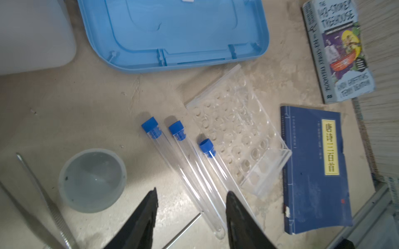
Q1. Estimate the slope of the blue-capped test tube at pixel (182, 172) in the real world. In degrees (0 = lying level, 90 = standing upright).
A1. 1 deg

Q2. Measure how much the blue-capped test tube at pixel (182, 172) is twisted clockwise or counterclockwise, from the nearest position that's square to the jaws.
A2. counterclockwise by 35 deg

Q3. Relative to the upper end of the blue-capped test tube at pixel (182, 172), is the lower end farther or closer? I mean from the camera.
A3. farther

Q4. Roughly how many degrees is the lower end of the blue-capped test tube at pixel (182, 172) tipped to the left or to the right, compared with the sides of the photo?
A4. to the right by 34 deg

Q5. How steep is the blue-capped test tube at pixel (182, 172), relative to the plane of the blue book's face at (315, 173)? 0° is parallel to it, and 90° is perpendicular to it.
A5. 4 deg

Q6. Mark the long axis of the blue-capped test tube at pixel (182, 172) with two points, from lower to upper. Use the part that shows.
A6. (225, 235) and (147, 120)

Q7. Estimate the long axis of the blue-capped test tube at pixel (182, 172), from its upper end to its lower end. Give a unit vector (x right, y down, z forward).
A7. (0.54, 0.82, 0.19)

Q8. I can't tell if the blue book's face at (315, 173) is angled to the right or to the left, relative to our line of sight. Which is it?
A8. to the right

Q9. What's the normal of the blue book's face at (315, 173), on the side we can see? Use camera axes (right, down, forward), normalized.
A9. (0.31, -0.08, -0.95)

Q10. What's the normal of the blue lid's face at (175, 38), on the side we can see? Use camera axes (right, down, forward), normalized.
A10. (0.40, -0.06, -0.91)

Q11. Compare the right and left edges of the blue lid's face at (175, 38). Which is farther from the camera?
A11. the right edge

